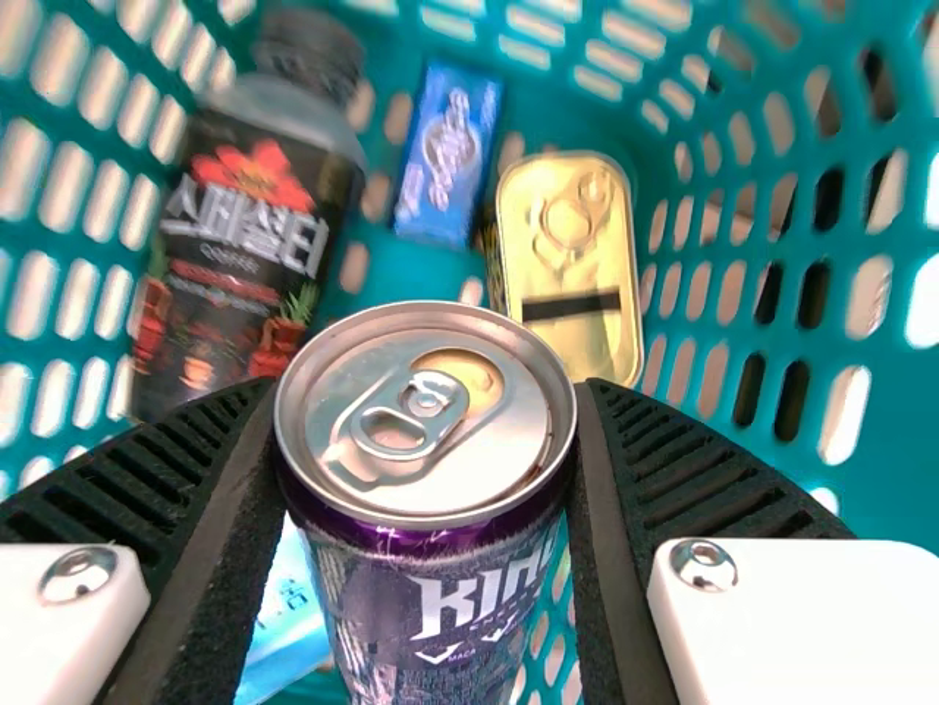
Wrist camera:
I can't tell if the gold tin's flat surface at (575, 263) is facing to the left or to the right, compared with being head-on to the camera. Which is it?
To the right.
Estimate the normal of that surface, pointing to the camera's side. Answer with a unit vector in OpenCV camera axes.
x=0.13, y=0.08, z=-0.99
